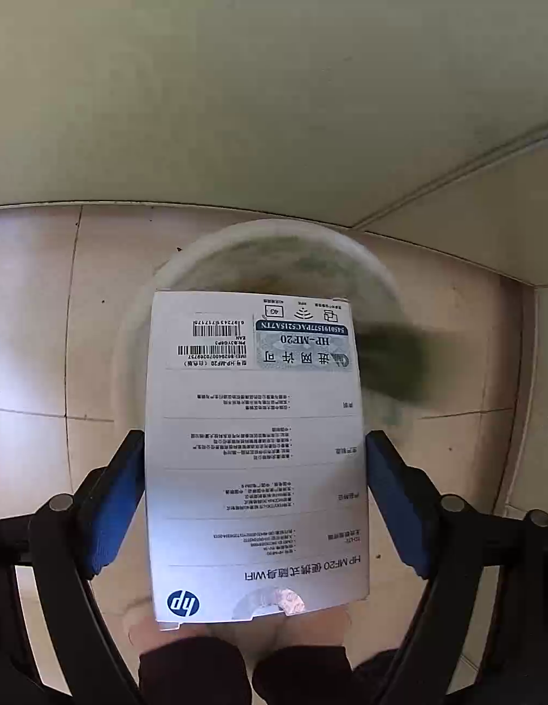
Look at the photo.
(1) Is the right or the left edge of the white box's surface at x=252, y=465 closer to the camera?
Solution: The left edge.
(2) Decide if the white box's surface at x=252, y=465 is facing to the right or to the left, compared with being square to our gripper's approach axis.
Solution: To the right.
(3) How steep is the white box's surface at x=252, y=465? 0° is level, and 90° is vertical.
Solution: 22 degrees.
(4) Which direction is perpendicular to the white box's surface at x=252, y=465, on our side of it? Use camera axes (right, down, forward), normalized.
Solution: x=0.24, y=-0.32, z=-0.92
